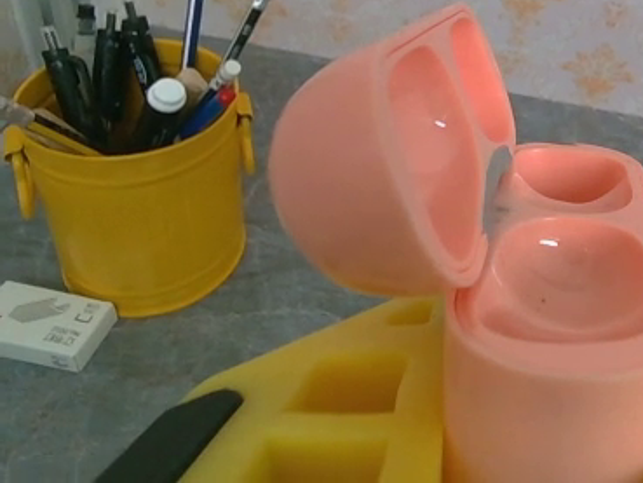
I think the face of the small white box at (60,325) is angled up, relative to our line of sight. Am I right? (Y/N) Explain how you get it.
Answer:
Normal (right, down, forward): [0.01, -0.53, -0.85]
Result: Y
